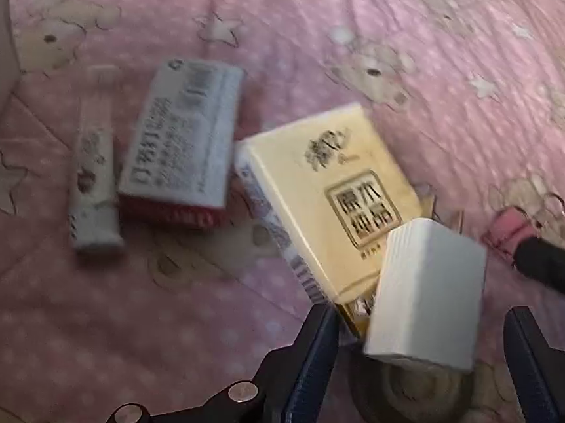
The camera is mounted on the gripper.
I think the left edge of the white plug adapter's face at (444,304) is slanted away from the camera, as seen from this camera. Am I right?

no

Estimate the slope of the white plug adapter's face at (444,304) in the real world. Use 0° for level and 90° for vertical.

12 deg

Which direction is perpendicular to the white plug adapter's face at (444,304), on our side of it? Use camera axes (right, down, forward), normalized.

(0.30, -0.26, -0.92)

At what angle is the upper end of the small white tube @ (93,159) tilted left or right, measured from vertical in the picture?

2 deg right

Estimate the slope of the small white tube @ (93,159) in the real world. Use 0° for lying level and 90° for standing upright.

5 deg

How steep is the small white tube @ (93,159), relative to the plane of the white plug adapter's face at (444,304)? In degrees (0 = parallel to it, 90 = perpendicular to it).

17 deg

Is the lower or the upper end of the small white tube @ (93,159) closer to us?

lower

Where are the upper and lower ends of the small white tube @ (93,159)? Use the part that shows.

(103,65) and (95,254)

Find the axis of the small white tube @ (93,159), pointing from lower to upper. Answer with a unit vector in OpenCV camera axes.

(-0.27, -0.84, 0.47)

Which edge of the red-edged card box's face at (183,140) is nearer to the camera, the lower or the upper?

lower

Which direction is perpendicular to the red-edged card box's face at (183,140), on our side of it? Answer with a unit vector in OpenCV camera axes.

(0.20, -0.46, -0.87)

